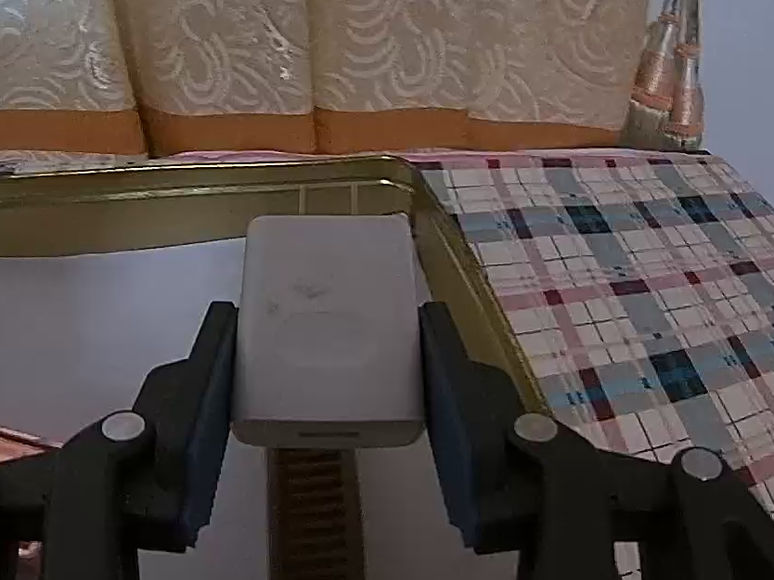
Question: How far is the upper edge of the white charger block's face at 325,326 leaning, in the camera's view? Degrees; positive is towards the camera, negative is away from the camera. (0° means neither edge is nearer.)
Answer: -27

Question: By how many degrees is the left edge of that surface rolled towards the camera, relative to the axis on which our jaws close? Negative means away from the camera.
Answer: -1

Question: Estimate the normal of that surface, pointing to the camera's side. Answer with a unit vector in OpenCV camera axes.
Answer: [0.07, -0.52, -0.85]

